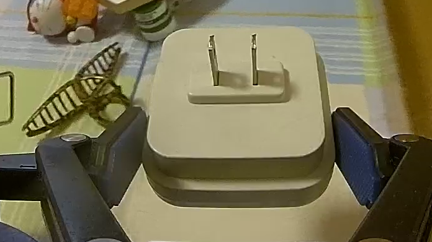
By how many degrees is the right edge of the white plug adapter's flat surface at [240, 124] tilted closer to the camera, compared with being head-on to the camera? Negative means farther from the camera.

5

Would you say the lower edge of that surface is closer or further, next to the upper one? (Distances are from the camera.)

Closer.

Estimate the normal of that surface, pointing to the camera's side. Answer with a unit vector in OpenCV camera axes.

[-0.11, -0.56, -0.82]

